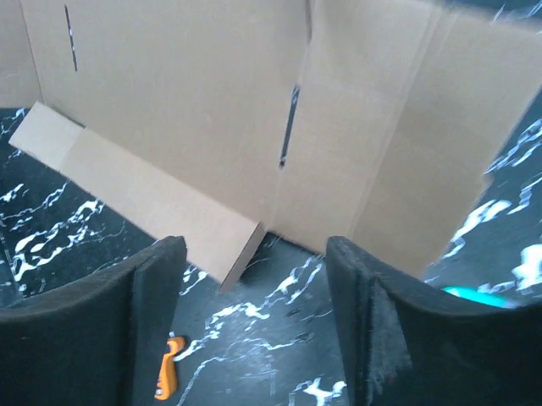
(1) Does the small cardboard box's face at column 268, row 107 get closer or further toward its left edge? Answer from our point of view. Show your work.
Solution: Normal (right, down, forward): x=-0.54, y=0.42, z=-0.73
Result: further
